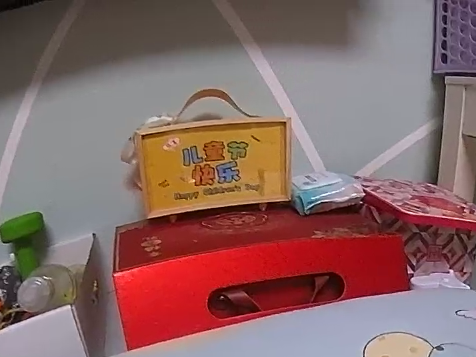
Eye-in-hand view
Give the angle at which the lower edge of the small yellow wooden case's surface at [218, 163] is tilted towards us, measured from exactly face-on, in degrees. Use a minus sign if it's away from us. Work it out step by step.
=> Normal (right, down, forward): x=0.20, y=0.11, z=-0.97
Result: -4
